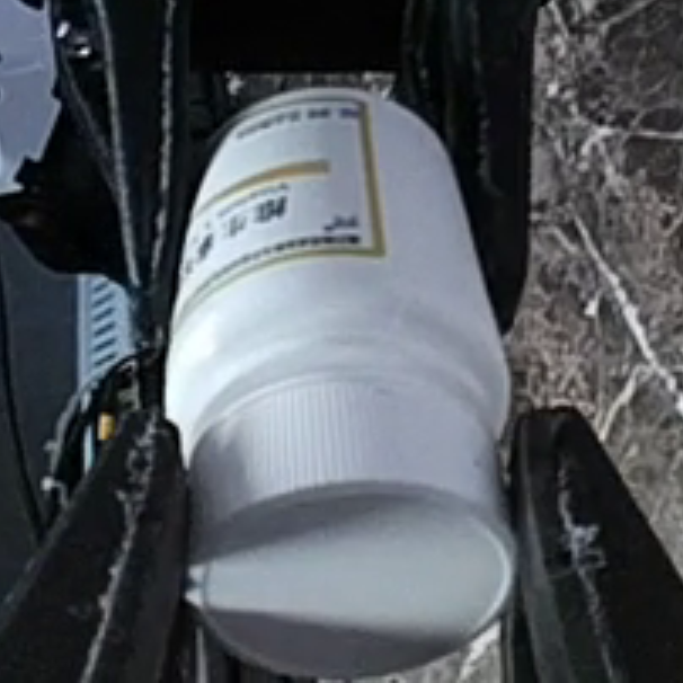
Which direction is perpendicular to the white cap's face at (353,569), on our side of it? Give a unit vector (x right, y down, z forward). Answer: x=0.05, y=0.52, z=-0.85
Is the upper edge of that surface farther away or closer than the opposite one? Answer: Closer.
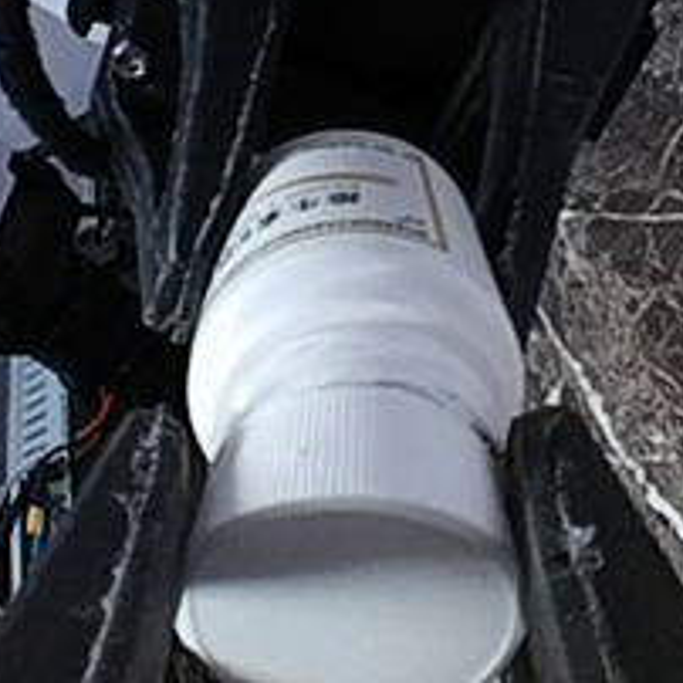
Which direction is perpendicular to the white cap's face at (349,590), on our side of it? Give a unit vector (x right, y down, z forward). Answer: x=-0.04, y=0.57, z=-0.82
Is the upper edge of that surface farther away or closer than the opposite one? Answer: Closer.
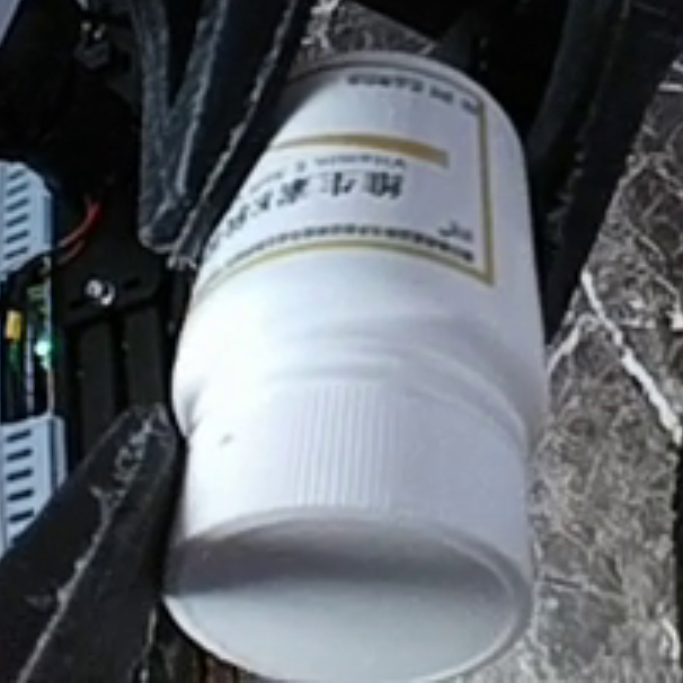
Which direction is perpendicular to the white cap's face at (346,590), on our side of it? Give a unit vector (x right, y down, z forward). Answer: x=-0.04, y=0.65, z=-0.76
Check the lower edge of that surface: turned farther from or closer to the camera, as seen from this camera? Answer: Farther from the camera.
